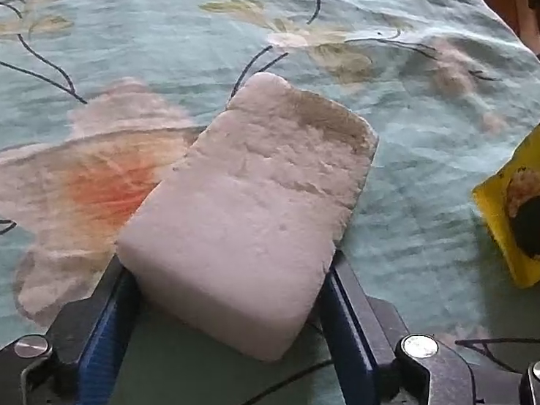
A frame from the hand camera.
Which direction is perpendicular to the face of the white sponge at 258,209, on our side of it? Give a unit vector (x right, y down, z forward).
(0.16, -0.54, -0.83)
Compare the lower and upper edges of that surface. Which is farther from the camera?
Upper.
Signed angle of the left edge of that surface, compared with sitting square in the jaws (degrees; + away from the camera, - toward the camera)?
-4
